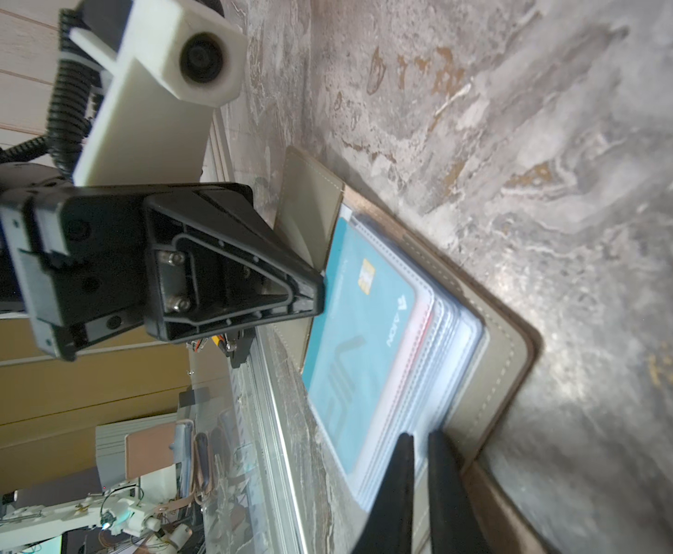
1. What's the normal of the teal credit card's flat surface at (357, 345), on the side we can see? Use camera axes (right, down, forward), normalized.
x=-0.88, y=0.03, z=-0.47
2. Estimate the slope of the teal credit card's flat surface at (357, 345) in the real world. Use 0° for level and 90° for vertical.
2 deg
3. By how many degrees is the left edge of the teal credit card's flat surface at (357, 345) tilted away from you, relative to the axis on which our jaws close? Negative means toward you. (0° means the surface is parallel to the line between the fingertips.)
47
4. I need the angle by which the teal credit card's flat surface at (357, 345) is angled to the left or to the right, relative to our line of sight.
59 deg left
